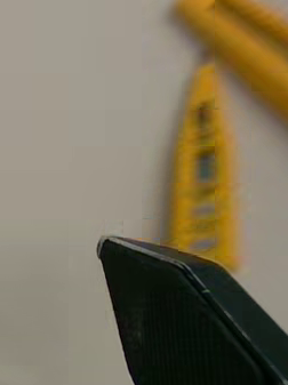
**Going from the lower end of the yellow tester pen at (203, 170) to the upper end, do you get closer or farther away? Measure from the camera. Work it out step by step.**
Ends: upper (205, 63); lower (202, 269)
Axis, lower to upper (right, down, forward): (0.05, -0.67, 0.74)
Result: farther away

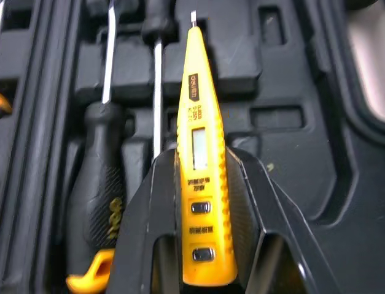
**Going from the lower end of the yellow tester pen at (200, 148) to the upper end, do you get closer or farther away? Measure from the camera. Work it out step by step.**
Ends: upper (193, 11); lower (207, 286)
Axis, lower to upper (right, down, forward): (-0.03, -0.92, 0.40)
Result: farther away

